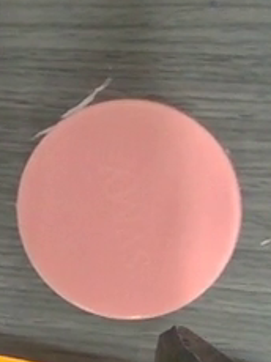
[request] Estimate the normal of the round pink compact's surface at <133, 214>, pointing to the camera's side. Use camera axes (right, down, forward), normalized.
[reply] [-0.07, 0.14, -0.99]
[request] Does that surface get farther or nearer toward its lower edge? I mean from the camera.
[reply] Farther
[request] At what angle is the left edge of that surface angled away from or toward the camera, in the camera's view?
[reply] Away by 4 deg
